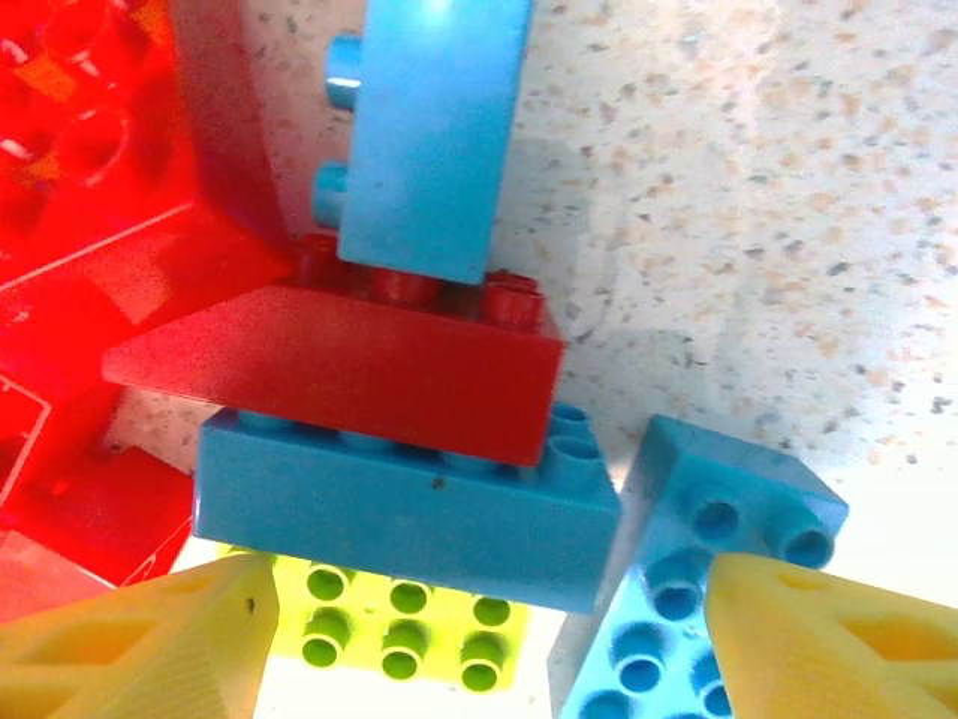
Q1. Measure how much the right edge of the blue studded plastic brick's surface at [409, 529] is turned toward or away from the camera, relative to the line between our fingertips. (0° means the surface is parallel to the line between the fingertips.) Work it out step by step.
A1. Normal (right, down, forward): x=-0.03, y=0.26, z=-0.96
Line between the fingertips: x=1.00, y=-0.01, z=-0.01
Result: 1° toward the camera

